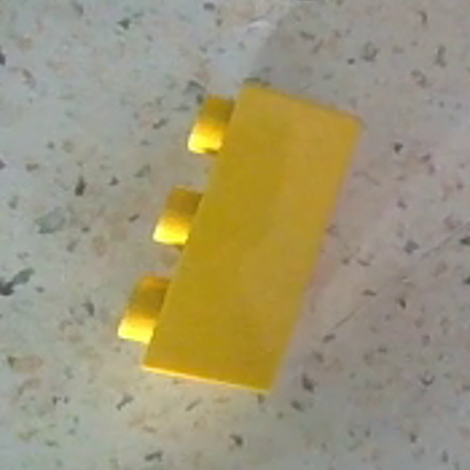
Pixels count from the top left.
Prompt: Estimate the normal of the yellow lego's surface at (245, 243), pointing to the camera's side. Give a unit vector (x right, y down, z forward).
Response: x=0.04, y=0.03, z=-1.00

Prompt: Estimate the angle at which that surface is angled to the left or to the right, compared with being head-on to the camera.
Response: 3 degrees right

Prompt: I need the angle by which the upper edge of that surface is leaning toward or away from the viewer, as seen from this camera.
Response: 2 degrees toward

